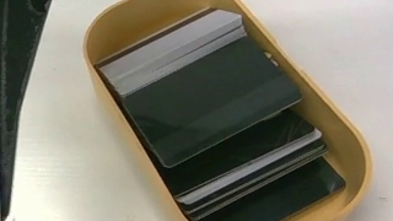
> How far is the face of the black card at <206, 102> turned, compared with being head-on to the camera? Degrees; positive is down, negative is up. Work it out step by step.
Normal (right, down, forward): x=0.00, y=-0.53, z=-0.85
Result: -33
